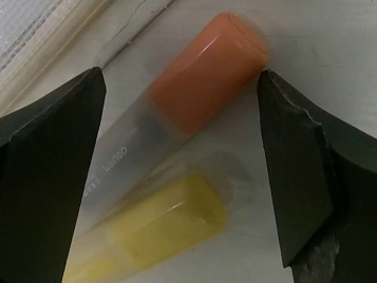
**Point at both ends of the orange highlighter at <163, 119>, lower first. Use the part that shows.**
<64, 223> and <251, 26>

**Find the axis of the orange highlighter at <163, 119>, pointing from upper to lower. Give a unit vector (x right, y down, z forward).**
x=-0.58, y=0.54, z=0.61

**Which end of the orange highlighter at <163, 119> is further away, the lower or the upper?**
Lower.

